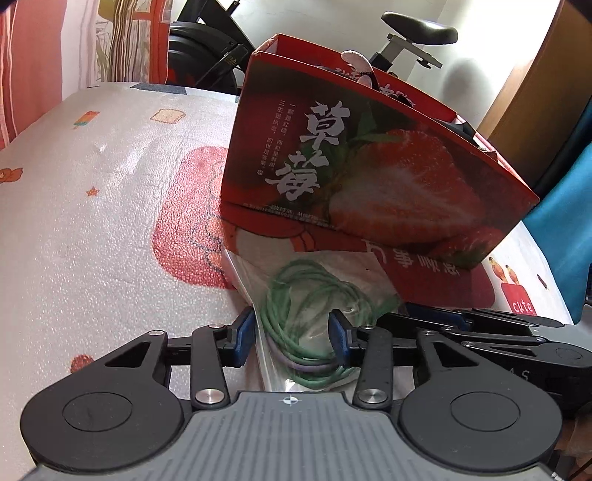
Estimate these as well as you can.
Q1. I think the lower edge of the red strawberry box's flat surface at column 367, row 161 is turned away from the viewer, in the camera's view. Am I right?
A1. yes

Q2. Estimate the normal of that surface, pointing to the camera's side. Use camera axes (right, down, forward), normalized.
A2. x=-0.02, y=0.71, z=-0.70

